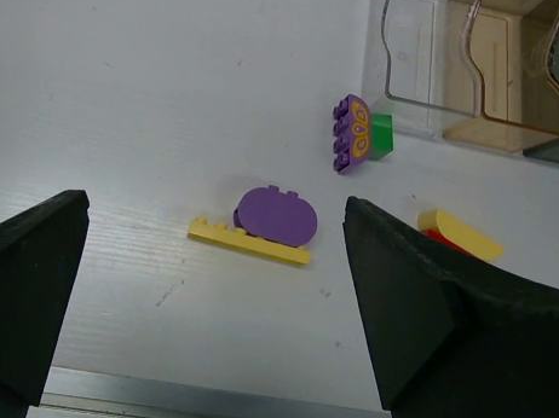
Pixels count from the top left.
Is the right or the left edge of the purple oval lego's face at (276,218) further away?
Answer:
the right edge
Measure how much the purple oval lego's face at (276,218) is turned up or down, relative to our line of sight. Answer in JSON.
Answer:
{"direction": "up", "degrees": 9}
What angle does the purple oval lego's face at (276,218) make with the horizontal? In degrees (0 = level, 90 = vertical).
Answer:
1°
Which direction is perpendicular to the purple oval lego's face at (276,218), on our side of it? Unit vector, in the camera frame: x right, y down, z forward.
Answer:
x=0.23, y=-0.17, z=-0.96
